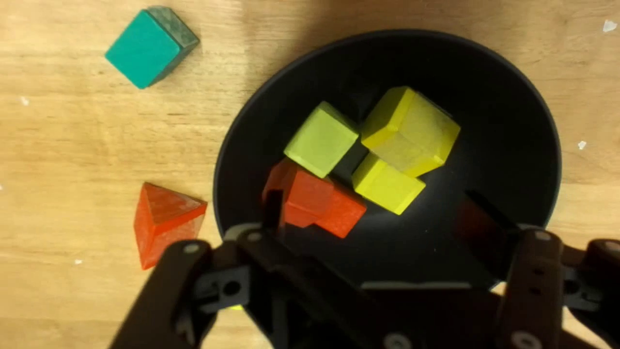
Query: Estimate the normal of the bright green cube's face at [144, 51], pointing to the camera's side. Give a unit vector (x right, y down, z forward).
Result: (0.00, 0.46, -0.89)
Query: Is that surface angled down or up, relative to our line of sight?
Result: down
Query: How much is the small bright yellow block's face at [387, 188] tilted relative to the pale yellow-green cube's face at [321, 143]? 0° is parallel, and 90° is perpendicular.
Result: 2°
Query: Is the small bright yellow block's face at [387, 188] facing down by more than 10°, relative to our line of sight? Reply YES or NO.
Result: YES
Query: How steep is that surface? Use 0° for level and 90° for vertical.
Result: 1°
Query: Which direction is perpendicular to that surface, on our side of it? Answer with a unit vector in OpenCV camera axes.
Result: (0.01, 0.45, -0.89)
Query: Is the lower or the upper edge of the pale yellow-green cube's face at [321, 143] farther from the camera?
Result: the lower edge
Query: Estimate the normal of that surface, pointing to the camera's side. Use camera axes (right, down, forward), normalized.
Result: (0.02, 0.43, -0.90)
